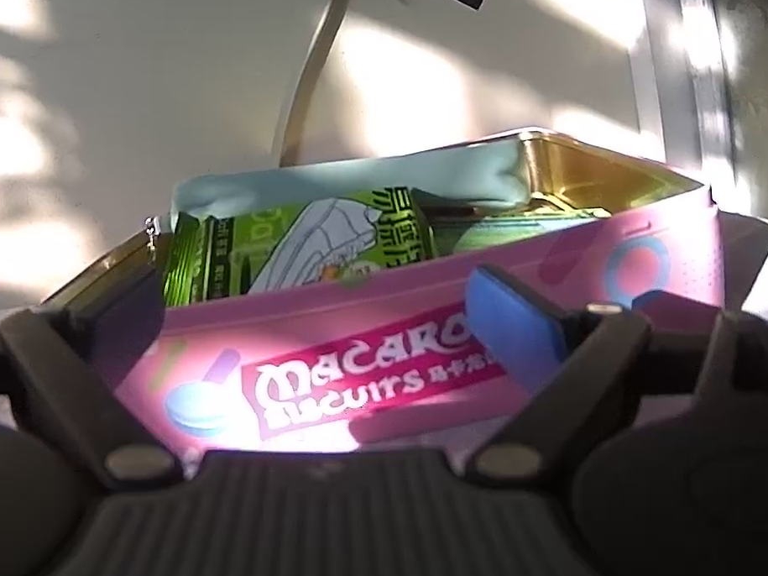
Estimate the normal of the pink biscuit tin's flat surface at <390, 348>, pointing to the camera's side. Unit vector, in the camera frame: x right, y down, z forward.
x=0.04, y=0.33, z=-0.94
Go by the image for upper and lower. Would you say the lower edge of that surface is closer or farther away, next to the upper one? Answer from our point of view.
farther away
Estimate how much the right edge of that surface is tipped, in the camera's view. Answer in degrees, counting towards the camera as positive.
-3
